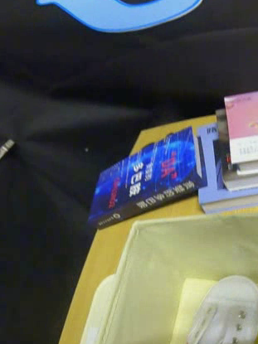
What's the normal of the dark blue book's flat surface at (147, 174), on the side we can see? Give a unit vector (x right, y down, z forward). (-0.68, -0.55, -0.49)
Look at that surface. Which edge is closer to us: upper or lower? Lower.
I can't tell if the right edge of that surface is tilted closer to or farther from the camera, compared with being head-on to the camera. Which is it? Closer.
